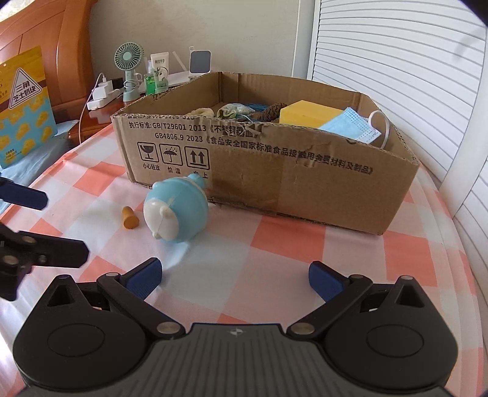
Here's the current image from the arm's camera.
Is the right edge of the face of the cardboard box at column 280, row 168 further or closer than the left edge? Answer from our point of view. closer
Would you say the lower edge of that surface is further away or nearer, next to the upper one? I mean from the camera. further away
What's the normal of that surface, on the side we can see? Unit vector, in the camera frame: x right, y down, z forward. [-0.28, 0.63, -0.73]
